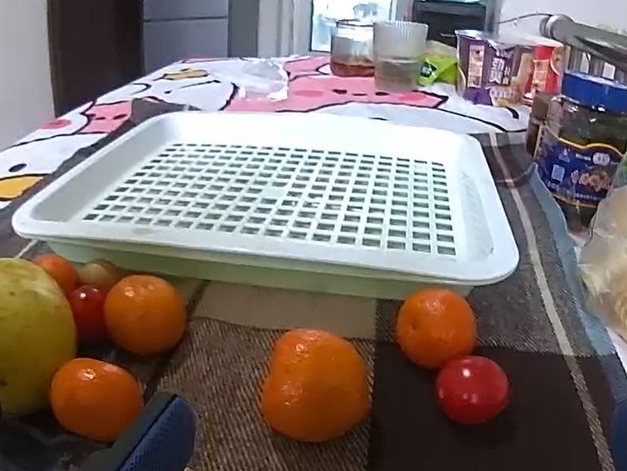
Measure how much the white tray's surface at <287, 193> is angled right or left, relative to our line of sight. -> left by 2 deg
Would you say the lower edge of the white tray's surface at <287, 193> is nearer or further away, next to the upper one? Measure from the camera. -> nearer
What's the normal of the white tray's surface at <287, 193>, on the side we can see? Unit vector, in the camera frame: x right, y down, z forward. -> x=0.01, y=-0.87, z=-0.49
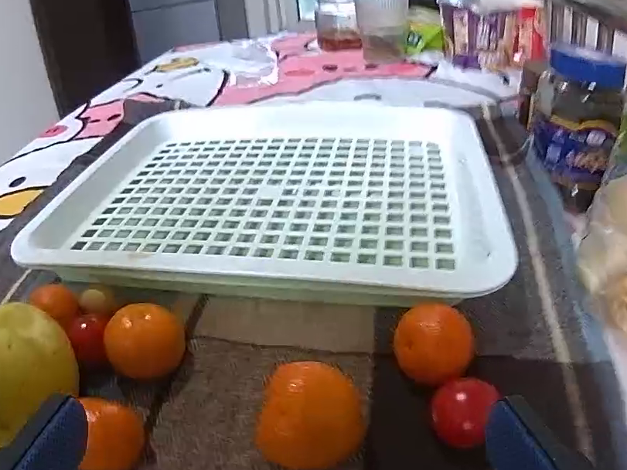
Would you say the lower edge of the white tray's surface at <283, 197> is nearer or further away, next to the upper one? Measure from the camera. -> nearer
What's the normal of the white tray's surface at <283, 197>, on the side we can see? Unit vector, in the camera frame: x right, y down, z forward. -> x=-0.07, y=-0.82, z=-0.57
